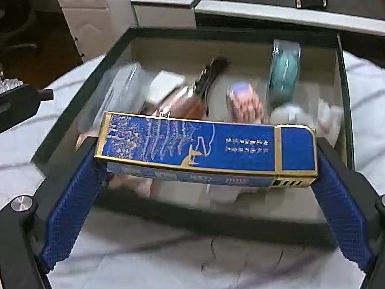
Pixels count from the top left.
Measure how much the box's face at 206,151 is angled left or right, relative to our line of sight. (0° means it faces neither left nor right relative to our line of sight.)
Left by 2°
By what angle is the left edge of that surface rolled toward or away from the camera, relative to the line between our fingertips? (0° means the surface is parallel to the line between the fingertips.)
Away from the camera by 2°
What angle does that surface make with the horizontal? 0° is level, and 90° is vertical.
20°
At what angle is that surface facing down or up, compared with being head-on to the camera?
Up by 16°
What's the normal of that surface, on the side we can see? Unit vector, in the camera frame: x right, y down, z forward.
(-0.07, -0.29, -0.95)
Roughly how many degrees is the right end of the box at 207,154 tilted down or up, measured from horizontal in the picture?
Down by 3°
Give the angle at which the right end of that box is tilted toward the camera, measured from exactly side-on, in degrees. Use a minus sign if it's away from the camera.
3
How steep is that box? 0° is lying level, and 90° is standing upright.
6°
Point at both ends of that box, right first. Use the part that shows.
318,156 and 96,143
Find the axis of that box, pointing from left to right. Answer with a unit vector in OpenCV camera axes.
(0.99, 0.07, -0.10)
